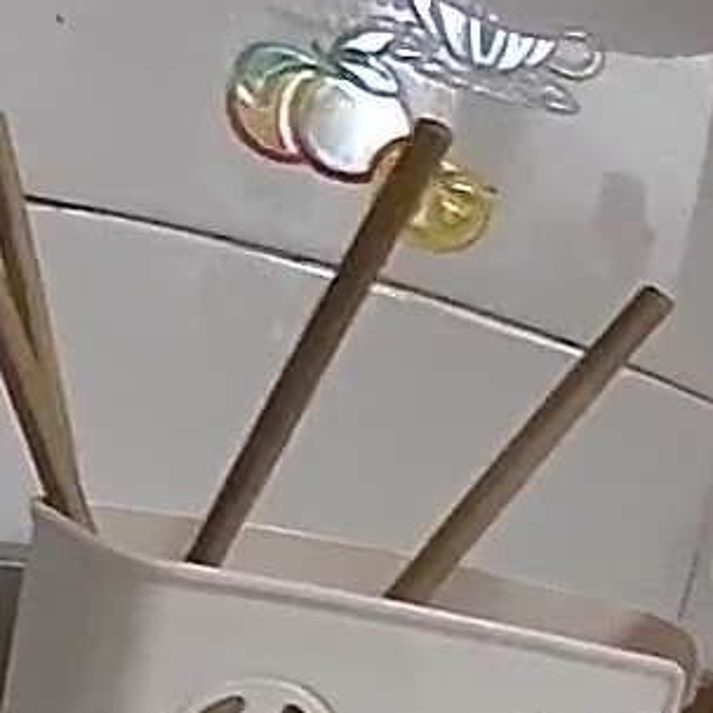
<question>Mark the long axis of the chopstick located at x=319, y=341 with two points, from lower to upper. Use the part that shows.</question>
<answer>x=200, y=568 and x=439, y=121</answer>
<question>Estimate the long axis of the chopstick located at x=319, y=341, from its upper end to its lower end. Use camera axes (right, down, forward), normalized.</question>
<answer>(-0.44, 0.80, 0.42)</answer>
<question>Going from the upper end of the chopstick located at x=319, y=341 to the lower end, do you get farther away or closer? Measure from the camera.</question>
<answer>farther away</answer>
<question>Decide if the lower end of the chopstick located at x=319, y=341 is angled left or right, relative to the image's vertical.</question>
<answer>left</answer>
